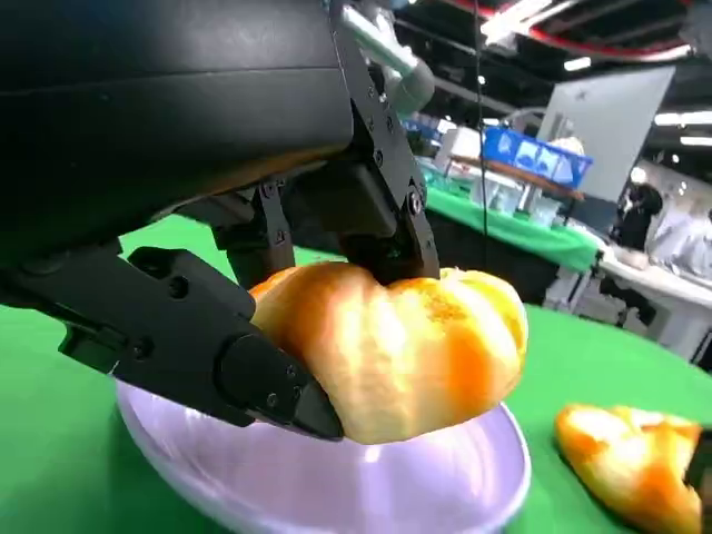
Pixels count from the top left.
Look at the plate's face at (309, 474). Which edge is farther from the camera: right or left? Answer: right
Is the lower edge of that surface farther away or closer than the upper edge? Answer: closer
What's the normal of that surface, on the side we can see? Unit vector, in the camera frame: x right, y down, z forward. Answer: [0.31, -0.91, -0.27]
